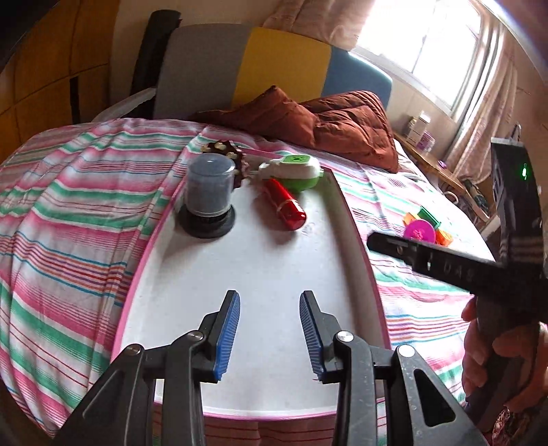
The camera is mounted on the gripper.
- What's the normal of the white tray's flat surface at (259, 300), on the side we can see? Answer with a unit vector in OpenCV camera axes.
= (0.24, -0.70, -0.67)
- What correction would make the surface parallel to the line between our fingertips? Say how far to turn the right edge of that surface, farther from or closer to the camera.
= Turn it 12° closer to the camera.
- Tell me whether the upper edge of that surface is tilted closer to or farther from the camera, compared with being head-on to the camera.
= Farther.
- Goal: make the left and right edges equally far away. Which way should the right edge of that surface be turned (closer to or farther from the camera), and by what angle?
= Turn it 12° closer to the camera.
